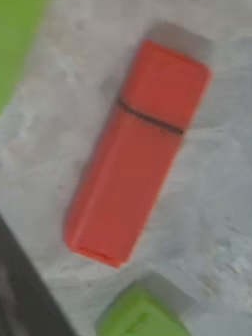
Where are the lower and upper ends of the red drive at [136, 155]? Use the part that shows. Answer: [90, 263] and [179, 51]
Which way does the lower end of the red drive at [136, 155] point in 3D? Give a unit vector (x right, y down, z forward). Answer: [-0.43, 0.84, 0.34]
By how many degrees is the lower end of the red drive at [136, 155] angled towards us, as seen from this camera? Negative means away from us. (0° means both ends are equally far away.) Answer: -19
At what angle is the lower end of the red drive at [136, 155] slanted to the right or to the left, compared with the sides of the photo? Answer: 23° left
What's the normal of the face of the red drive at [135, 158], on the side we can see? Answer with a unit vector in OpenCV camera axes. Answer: [0.33, 0.50, -0.80]
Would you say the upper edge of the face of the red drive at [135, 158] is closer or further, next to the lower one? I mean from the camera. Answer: Closer
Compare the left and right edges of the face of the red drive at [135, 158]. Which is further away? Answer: Right
